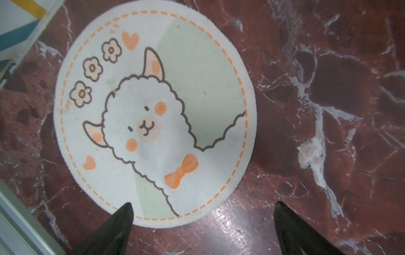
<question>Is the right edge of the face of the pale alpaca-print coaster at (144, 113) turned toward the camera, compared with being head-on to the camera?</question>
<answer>yes</answer>
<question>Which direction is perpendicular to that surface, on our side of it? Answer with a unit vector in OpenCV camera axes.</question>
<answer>x=-0.10, y=0.14, z=-0.99</answer>
